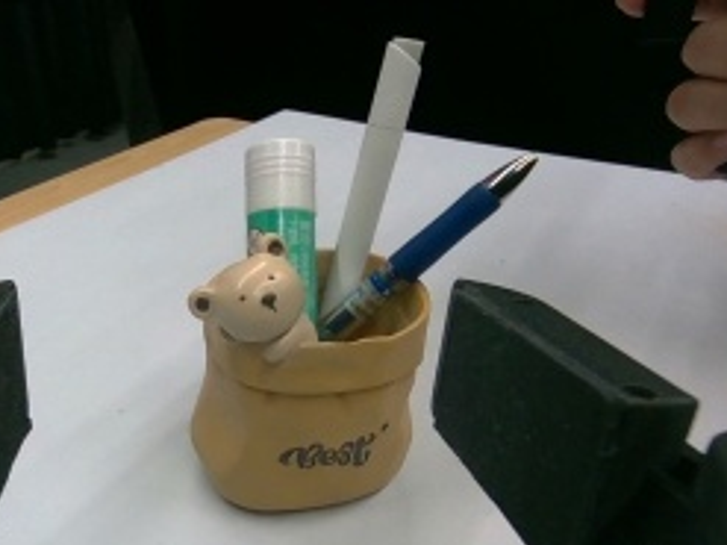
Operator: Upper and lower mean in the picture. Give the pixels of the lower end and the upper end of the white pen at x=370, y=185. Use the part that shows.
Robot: x=334, y=316 and x=410, y=38
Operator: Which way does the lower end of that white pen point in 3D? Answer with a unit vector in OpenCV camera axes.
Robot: x=-0.25, y=0.93, z=0.25
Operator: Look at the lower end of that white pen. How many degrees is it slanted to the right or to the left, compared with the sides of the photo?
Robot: 15 degrees left
